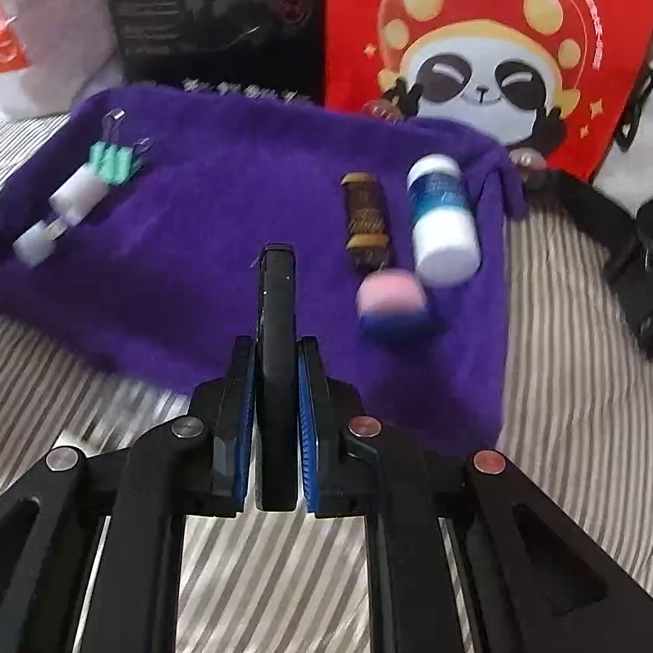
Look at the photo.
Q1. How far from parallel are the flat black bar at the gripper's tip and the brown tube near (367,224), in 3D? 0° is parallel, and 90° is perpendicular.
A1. 16 deg

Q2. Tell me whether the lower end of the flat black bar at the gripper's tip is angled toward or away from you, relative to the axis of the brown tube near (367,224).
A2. away from me

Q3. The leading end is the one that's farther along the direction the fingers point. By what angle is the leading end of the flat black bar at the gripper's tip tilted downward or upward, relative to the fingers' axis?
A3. 50 deg upward

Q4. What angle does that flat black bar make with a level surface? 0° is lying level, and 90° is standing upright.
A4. 15 deg

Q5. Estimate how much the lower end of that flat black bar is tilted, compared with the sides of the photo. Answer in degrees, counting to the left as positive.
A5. -1

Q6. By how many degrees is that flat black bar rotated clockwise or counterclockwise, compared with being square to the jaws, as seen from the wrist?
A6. 2 deg counterclockwise

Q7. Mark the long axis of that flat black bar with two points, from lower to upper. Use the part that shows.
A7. (281,512) and (275,244)

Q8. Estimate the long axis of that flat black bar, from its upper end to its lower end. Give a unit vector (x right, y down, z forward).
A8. (0.06, 0.97, -0.23)

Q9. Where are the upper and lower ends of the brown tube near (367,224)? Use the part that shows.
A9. (361,171) and (373,277)

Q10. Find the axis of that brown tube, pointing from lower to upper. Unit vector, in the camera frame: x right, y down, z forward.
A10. (0.00, -0.87, 0.49)

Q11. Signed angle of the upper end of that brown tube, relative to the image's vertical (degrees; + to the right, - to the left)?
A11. -6

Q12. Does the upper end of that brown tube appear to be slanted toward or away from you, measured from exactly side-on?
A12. away from me

